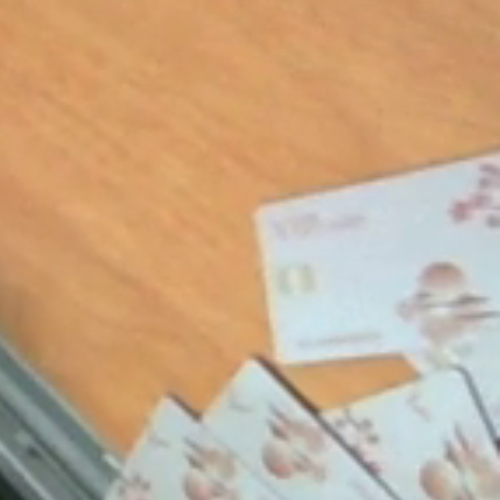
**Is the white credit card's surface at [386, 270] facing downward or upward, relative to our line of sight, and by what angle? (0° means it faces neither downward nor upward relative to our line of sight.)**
5° up

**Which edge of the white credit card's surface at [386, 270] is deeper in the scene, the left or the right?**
Left

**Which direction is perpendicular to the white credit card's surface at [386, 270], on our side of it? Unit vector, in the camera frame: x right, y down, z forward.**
(-0.63, -0.08, -0.78)

